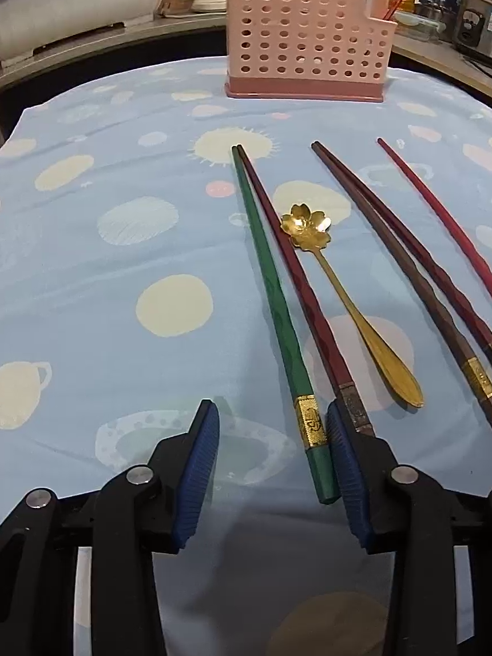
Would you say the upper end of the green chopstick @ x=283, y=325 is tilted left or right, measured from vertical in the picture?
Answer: Left
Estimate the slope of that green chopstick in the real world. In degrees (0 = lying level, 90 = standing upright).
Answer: 1 degree
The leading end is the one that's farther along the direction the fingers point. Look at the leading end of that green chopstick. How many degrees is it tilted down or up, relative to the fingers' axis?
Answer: Up by 38 degrees
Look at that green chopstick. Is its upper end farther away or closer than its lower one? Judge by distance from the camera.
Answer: Farther away
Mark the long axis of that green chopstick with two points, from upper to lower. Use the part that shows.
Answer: x=233, y=147 and x=331, y=503
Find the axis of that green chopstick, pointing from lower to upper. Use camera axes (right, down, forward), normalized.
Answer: x=-0.16, y=-0.81, z=0.56
